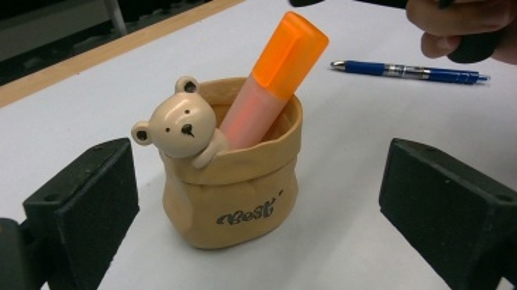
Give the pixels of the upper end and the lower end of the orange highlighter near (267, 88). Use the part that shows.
(309, 22) and (230, 147)
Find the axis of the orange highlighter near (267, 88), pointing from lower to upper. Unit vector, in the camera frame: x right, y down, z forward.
[0.51, -0.73, -0.46]
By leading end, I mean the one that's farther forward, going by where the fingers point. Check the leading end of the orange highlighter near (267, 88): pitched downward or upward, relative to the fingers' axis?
downward
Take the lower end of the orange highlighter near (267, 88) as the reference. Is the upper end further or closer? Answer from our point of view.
closer
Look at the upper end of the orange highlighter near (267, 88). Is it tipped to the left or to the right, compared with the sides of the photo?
to the right
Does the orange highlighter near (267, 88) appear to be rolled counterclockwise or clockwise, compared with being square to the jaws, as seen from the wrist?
clockwise
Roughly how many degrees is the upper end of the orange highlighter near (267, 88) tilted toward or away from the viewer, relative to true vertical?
10° away from the viewer
